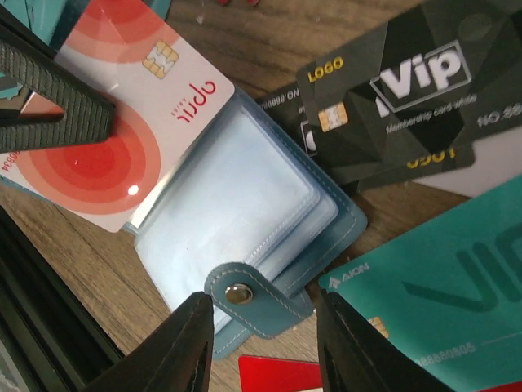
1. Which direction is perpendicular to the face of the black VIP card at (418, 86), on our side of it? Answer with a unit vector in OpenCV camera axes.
x=-0.52, y=-0.02, z=-0.86
